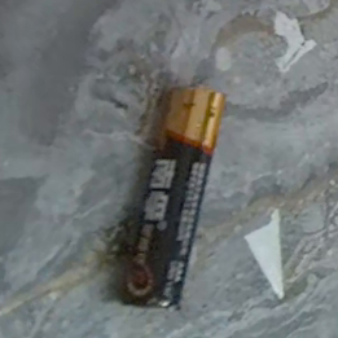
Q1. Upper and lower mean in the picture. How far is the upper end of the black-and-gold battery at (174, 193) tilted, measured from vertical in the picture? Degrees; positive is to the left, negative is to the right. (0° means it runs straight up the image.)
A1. -15

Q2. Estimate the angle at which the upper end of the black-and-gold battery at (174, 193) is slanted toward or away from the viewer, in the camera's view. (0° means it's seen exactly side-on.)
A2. 5° away.

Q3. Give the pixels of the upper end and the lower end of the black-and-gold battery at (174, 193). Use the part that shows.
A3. (202, 87) and (145, 307)

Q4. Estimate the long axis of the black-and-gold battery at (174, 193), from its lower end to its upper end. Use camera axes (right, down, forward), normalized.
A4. [0.18, -0.98, 0.11]

